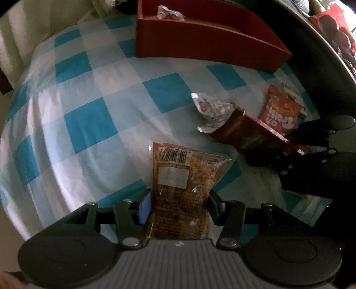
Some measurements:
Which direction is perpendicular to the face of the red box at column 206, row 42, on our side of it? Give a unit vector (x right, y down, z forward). [0.17, 0.92, -0.34]
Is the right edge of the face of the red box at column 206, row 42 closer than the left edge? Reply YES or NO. NO
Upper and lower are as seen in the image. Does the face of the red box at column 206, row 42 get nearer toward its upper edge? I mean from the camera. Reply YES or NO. YES
